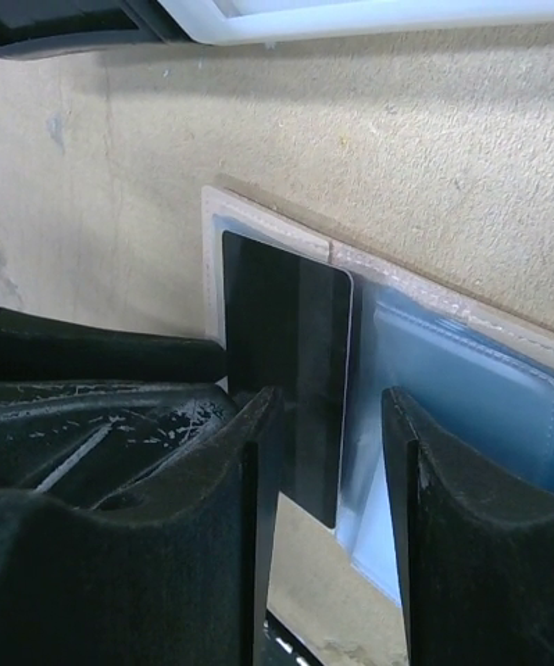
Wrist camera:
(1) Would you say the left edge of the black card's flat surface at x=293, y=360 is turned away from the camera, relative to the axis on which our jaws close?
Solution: Yep.
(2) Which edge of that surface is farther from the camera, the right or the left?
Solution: The left edge.
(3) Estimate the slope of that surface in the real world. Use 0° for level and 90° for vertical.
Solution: 1 degree.
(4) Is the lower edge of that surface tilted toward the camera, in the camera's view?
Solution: Nope.
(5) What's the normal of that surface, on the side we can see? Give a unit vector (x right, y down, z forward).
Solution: (-0.72, 0.28, -0.63)
